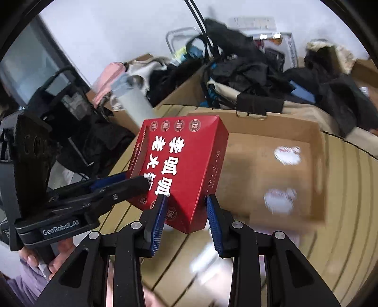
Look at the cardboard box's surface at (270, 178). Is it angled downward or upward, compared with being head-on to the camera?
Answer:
upward
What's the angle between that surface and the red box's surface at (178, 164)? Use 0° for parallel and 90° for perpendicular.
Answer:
21°
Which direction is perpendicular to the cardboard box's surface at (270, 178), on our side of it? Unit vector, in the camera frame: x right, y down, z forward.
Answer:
x=-0.36, y=-0.56, z=-0.74
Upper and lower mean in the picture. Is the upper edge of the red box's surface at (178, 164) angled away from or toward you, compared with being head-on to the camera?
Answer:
away from me
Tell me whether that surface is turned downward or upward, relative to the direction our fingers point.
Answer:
upward
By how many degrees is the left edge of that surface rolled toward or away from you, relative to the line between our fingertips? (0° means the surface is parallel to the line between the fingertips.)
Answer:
33° away from me
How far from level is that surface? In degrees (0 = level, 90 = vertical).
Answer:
21°
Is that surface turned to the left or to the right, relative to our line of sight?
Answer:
to the left
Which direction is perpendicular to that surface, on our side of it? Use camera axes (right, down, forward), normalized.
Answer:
x=-0.53, y=-0.24, z=-0.81
